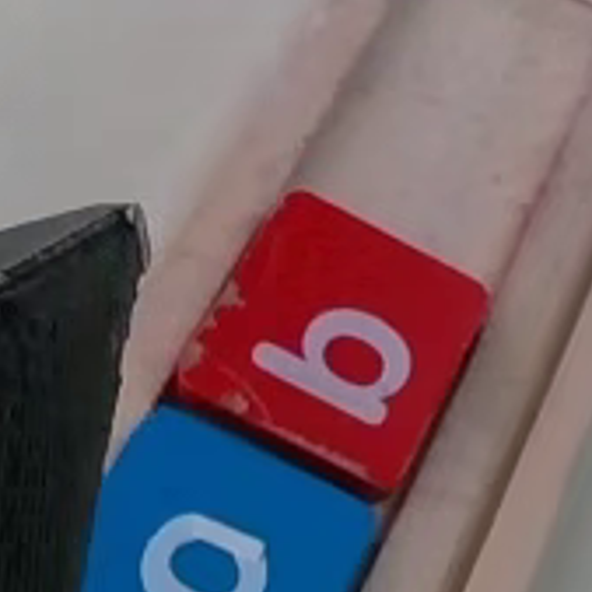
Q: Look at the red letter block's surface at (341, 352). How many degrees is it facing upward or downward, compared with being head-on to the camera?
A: 20° up
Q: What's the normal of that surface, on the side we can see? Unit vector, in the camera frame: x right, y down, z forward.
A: [0.09, -0.38, -0.92]
